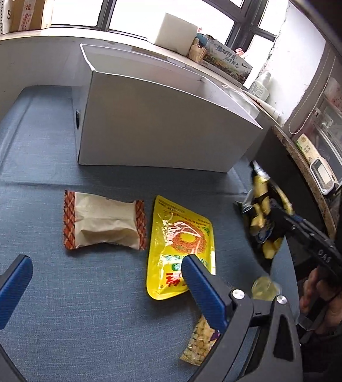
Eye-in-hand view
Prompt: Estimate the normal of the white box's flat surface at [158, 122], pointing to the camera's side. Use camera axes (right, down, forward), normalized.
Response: x=0.34, y=0.81, z=-0.47

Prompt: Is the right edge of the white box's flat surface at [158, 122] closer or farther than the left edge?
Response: farther

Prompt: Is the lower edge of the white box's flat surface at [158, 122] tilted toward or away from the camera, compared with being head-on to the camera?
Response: away

